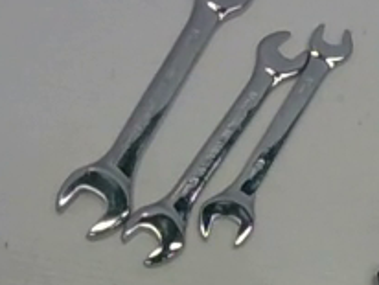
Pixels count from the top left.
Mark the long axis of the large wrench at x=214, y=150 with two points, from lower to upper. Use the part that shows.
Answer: x=137, y=260 and x=293, y=38
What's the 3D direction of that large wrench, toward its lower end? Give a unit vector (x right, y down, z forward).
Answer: [-0.56, 0.76, -0.33]
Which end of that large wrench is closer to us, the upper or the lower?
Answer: The lower end.
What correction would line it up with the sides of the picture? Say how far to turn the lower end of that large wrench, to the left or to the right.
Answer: Turn it to the right by 35 degrees.
